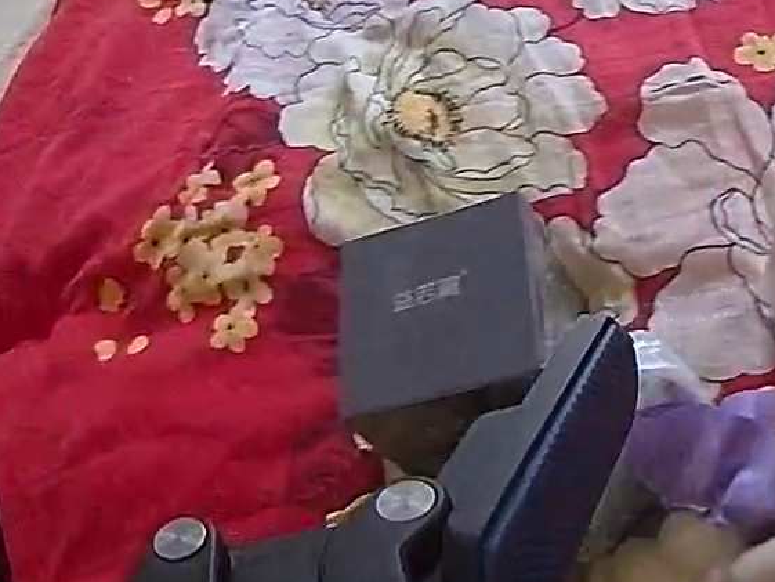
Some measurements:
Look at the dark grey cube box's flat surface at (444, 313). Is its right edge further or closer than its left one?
Closer

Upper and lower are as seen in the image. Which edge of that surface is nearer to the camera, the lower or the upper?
Lower

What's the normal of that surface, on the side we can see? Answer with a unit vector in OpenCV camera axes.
[-0.46, -0.52, -0.72]

